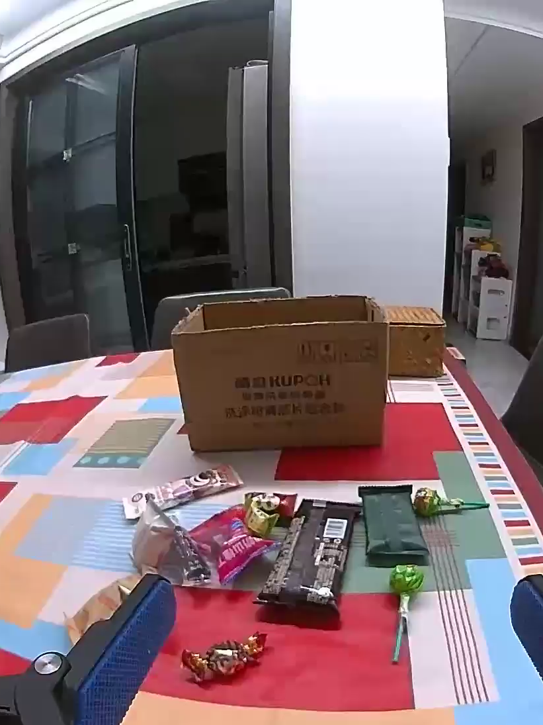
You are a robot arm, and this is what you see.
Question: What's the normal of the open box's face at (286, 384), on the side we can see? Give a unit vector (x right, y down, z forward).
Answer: (-0.09, 0.37, -0.93)

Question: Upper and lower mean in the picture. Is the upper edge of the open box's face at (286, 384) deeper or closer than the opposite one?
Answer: closer

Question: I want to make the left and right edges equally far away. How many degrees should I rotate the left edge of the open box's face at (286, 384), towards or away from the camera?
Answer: turn it 4° towards the camera

